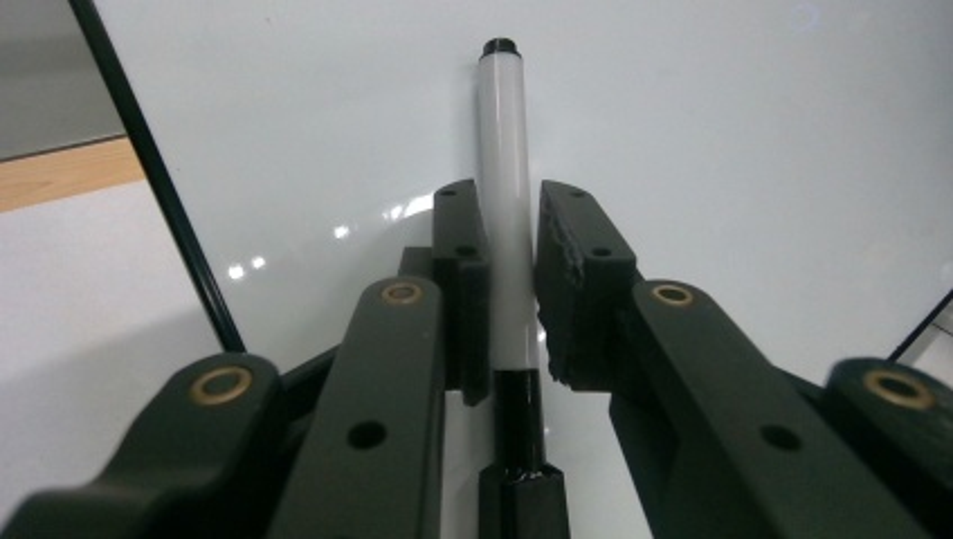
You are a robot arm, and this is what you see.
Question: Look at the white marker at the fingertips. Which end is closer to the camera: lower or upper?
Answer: lower

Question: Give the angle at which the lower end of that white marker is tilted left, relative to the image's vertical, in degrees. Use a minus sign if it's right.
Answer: -4

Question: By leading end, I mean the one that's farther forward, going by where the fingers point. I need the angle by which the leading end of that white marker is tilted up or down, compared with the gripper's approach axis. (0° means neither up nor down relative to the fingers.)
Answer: 67 degrees up

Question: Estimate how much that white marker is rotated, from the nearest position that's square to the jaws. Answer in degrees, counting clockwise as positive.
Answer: -4

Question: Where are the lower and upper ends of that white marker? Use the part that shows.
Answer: (518, 369) and (495, 39)

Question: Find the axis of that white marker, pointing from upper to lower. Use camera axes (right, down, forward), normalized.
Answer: [0.06, 0.99, -0.09]

